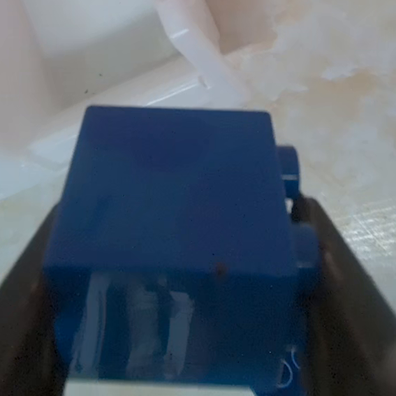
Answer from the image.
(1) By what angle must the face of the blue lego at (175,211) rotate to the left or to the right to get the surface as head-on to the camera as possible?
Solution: 0°
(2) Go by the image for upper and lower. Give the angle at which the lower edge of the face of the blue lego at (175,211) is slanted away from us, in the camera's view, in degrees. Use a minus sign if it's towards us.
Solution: -33
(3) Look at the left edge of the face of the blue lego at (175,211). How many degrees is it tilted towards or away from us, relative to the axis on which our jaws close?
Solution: 1° towards
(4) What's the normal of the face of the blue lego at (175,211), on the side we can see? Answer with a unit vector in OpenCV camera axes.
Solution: [0.04, -0.56, -0.83]
